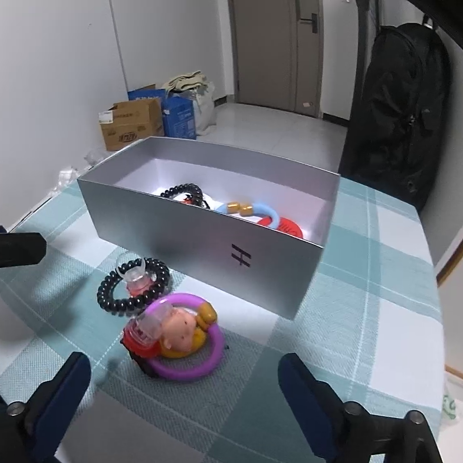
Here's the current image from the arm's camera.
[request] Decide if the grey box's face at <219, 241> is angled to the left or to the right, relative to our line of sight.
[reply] Left
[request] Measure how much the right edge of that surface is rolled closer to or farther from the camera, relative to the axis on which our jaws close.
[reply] Closer by 32°
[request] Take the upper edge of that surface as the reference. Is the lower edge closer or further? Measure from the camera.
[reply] Further
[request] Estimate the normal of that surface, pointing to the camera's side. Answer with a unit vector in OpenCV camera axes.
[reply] (-0.43, 0.56, -0.71)
